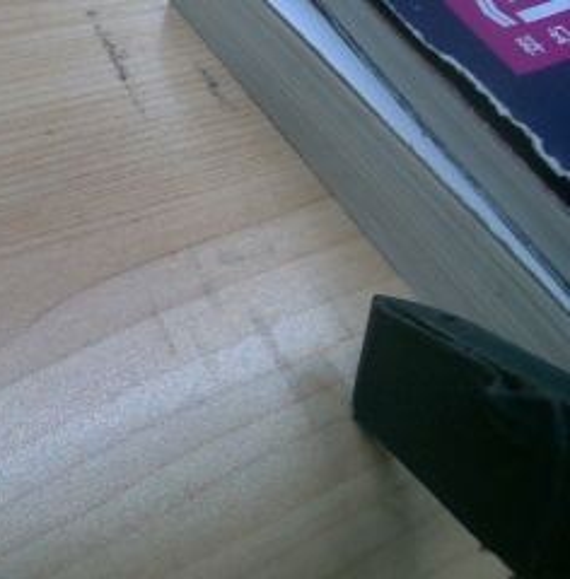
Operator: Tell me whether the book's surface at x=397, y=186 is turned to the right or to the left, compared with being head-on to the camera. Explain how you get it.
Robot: Normal (right, down, forward): [-0.75, 0.34, -0.57]
Result: to the left
